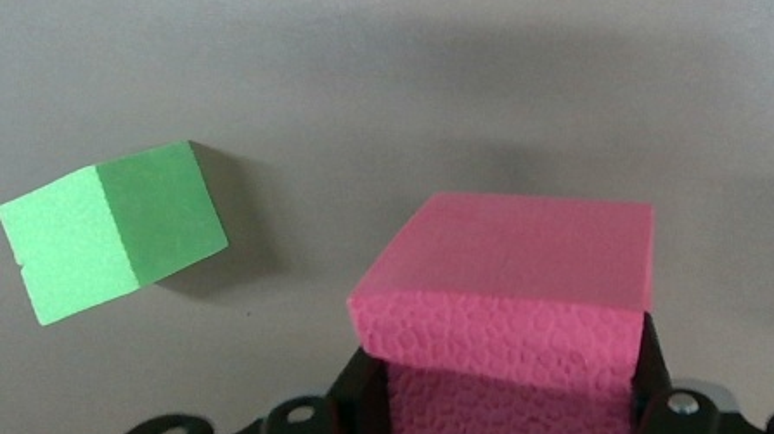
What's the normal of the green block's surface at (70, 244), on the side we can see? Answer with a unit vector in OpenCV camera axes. (-0.44, 0.24, -0.87)
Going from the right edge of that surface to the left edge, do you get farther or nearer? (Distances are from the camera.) farther
